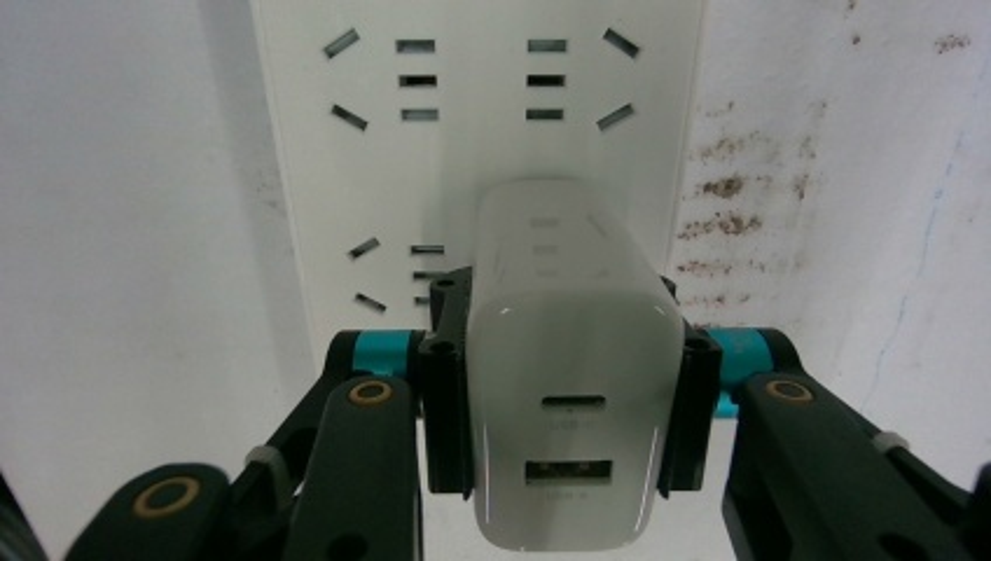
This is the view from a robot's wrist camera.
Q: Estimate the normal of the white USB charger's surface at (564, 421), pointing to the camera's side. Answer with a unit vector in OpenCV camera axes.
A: (0.02, 0.40, -0.92)
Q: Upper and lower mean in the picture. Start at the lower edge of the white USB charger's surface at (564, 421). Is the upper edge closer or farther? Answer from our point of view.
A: Closer
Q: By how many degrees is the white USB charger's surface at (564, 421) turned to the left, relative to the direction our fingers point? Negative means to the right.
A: -1
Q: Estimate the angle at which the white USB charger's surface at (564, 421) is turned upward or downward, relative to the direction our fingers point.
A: 6° downward
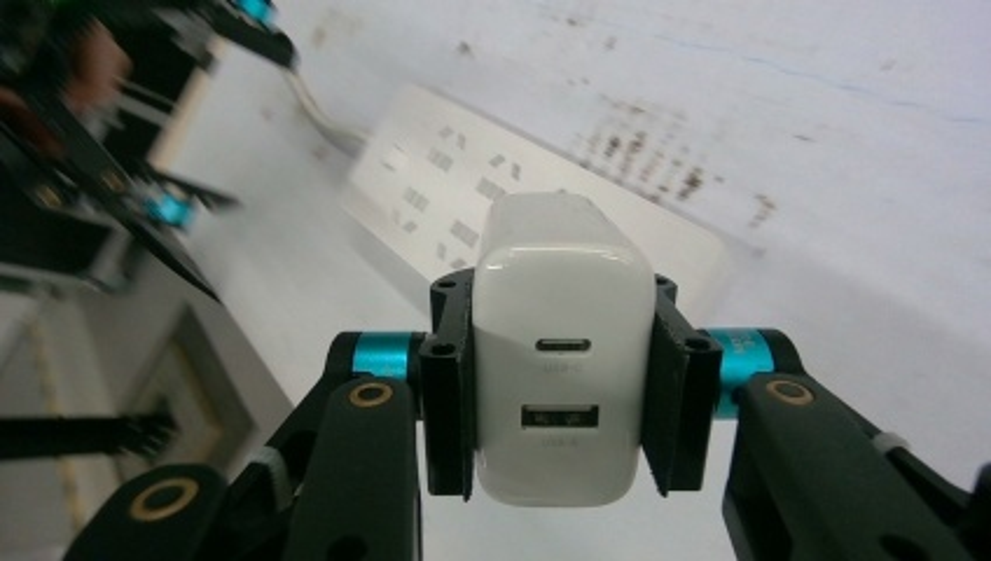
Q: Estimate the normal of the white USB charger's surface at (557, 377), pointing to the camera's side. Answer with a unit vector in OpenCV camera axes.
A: (0.01, 0.30, -0.95)
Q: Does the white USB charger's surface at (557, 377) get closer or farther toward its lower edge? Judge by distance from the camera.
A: Farther
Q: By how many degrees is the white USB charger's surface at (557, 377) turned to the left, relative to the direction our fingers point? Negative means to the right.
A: 0
